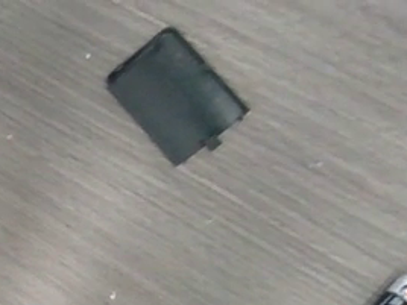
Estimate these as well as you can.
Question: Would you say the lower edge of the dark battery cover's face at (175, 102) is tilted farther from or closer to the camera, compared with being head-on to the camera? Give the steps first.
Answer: Normal (right, down, forward): [0.14, -0.22, -0.97]
Result: closer

